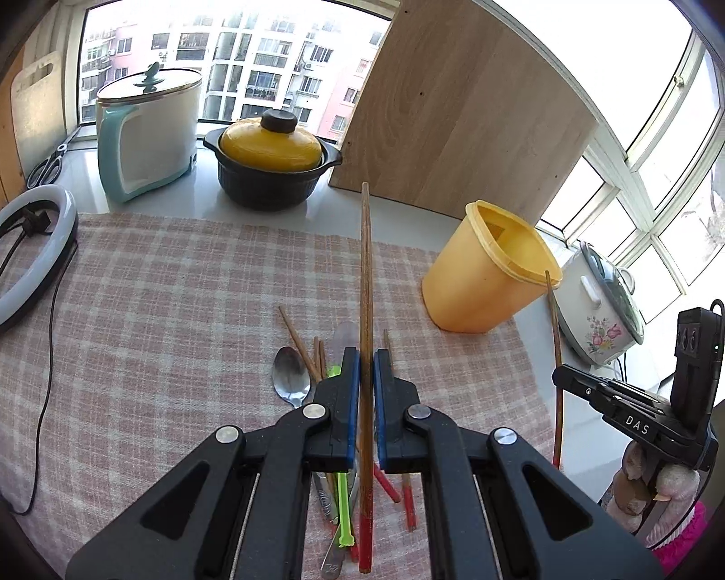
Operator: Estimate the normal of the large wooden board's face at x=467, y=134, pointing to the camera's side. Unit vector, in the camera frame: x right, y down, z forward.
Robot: [0.21, 0.74, -0.64]
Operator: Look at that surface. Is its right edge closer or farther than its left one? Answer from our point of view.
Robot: farther
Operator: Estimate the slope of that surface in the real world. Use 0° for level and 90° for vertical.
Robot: 83°
